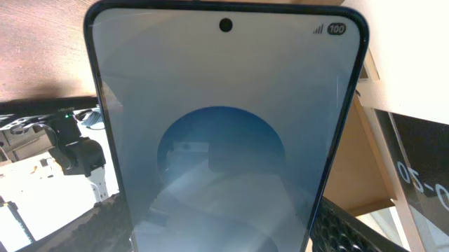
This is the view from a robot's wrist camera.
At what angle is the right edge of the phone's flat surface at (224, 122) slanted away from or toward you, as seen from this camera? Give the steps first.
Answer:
Normal (right, down, forward): [-0.01, 0.41, -0.91]
Result: toward by 1 degree
